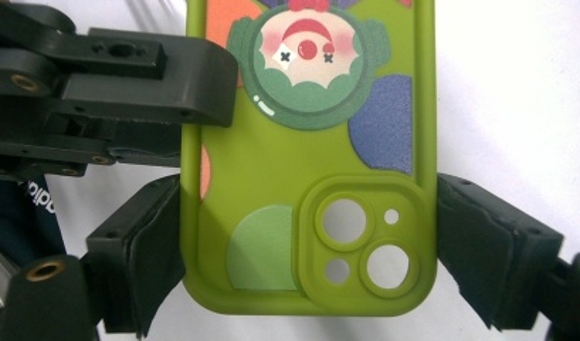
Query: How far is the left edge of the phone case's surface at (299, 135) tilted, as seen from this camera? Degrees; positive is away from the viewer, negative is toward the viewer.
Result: -3
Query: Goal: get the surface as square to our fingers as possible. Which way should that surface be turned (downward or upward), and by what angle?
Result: Turn it downward by 17°.
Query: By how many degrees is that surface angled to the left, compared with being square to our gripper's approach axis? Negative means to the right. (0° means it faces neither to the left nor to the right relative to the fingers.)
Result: 1
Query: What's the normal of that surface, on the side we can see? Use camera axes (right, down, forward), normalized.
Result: [0.03, 0.02, -1.00]
